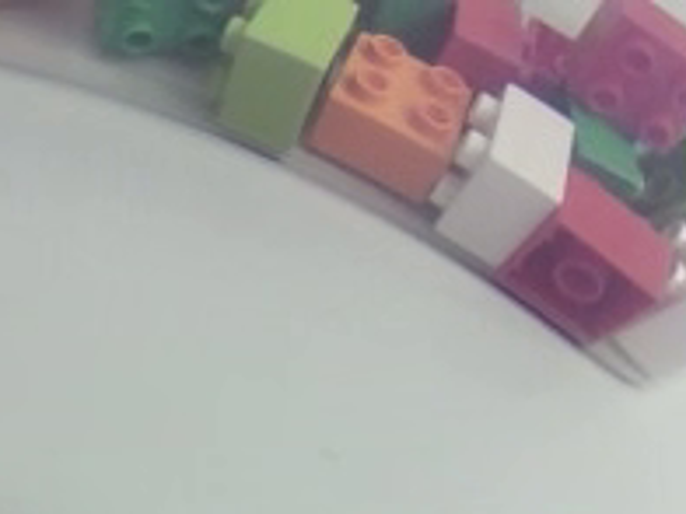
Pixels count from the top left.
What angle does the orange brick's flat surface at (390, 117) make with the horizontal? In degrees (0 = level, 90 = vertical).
85 degrees.
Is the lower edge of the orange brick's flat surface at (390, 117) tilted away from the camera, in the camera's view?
Yes.
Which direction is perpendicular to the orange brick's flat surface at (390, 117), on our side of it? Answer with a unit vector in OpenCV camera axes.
x=-0.32, y=0.76, z=-0.57
